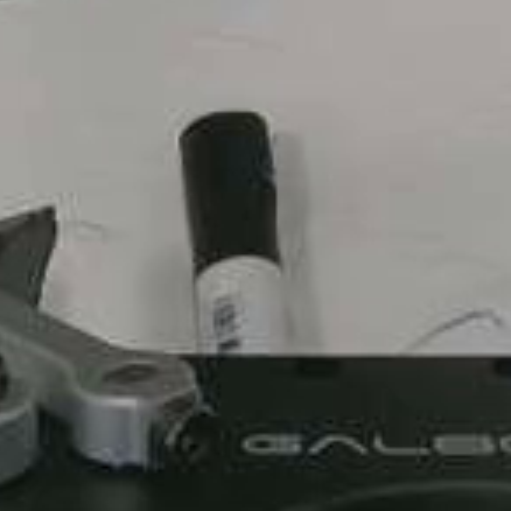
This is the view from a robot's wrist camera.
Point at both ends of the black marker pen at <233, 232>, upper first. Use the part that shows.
<218, 113> and <249, 356>
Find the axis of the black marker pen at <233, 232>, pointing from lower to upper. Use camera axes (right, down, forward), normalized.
x=-0.12, y=-0.80, z=0.58
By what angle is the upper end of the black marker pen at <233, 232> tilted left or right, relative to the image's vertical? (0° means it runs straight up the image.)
left by 7°
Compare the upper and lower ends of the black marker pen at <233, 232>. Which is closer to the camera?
lower
